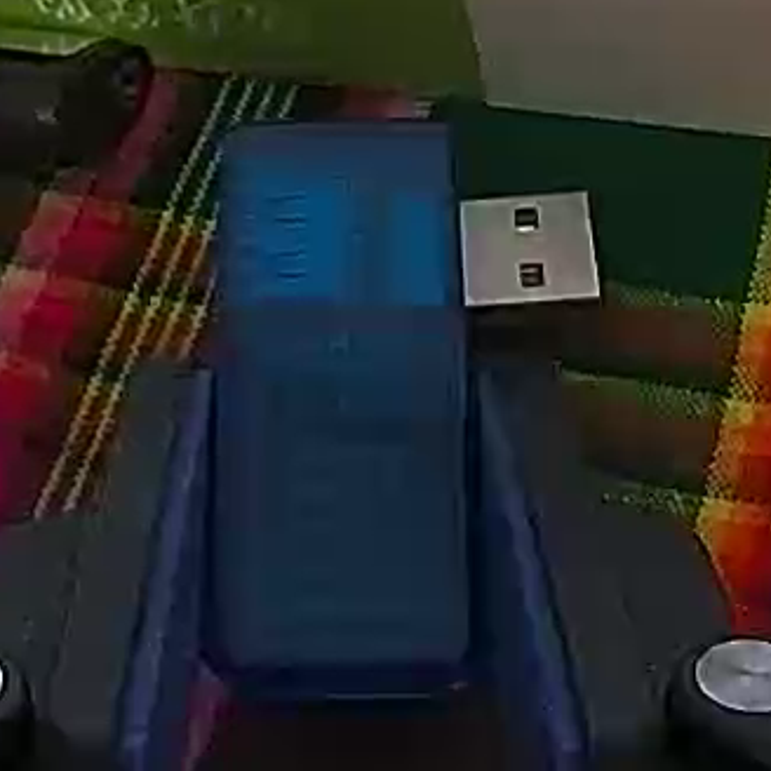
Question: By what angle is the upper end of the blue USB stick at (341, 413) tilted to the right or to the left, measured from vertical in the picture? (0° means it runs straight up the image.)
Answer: 0°

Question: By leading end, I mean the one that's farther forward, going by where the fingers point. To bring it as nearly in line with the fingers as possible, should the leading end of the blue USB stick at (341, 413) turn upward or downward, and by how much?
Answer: Turn it 38° down

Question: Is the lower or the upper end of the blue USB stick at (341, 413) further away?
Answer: Upper

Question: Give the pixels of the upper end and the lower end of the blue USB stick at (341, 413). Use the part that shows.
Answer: (339, 124) and (342, 700)

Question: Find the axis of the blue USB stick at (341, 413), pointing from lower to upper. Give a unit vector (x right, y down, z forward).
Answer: x=-0.02, y=-0.92, z=0.40

